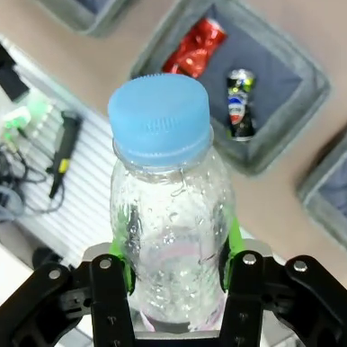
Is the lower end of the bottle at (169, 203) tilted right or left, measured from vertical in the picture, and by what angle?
5 deg right
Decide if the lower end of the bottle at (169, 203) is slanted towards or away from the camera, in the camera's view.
away
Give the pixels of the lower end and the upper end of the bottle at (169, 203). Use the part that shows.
(179, 332) and (158, 74)
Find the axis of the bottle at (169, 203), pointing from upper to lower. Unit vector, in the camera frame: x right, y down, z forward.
x=0.06, y=0.86, z=0.50
